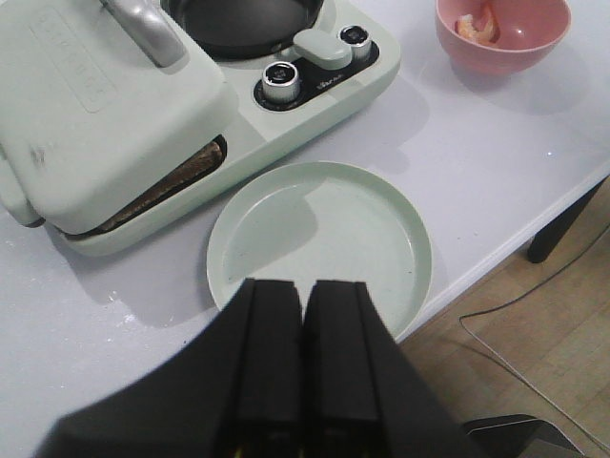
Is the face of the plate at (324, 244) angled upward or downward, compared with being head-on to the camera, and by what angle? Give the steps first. Normal (right, down, forward): (-0.02, -0.49, -0.87)
Result: 27 degrees up.
